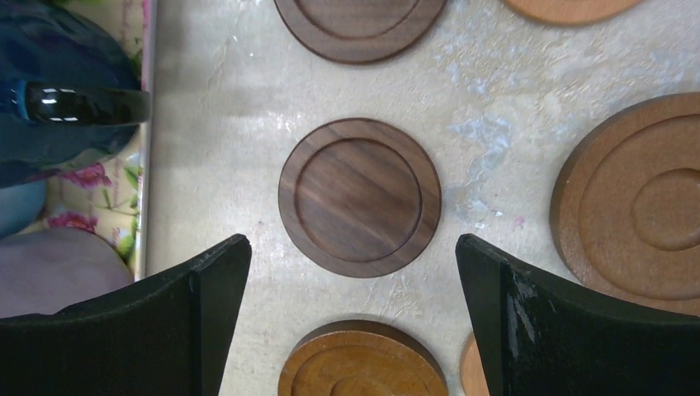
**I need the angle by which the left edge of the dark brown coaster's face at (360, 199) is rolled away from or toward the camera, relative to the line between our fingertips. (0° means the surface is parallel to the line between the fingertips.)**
9 degrees away

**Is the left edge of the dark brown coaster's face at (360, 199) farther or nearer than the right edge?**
farther

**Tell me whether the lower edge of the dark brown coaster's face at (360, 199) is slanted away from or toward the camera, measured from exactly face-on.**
away

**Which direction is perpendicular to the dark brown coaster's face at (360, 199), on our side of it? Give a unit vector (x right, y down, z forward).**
(-0.18, 0.24, -0.95)

